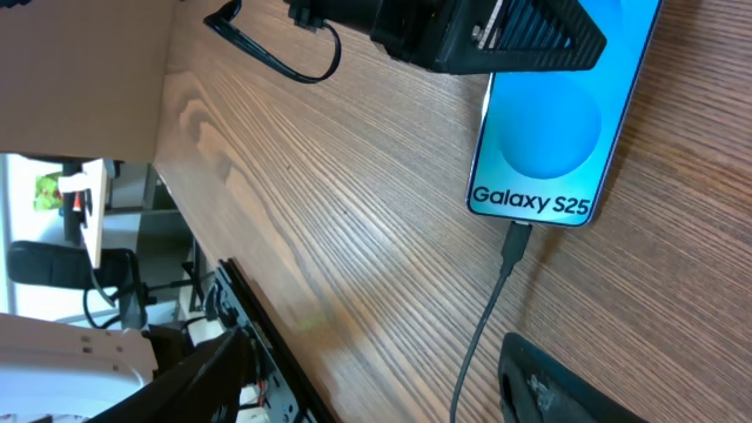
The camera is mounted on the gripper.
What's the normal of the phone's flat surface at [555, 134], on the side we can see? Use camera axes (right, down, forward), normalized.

[-0.13, 0.30, -0.94]

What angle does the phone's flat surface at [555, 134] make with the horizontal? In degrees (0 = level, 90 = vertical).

39°

